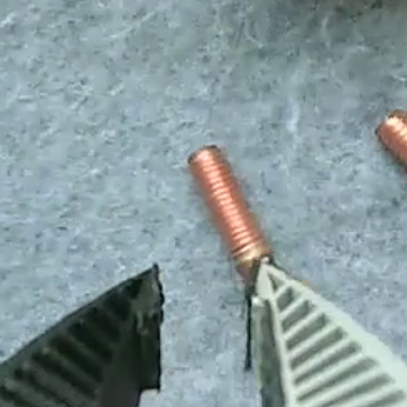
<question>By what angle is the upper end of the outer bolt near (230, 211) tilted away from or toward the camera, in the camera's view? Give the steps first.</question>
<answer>Ends: upper (200, 149); lower (261, 273)
Axis, lower to upper (right, down, forward): [-0.43, -0.89, 0.16]
Result: Away from the camera by 8 degrees.</answer>
